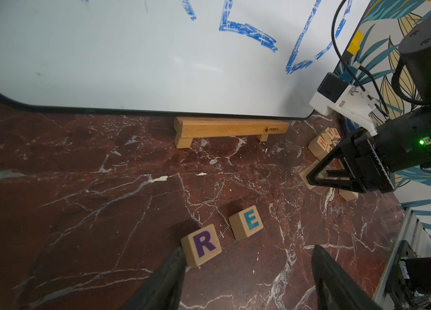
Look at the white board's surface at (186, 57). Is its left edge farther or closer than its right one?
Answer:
closer
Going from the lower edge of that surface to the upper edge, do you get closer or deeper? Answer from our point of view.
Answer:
closer
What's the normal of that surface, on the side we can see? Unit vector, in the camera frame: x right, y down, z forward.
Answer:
x=0.44, y=0.59, z=-0.67
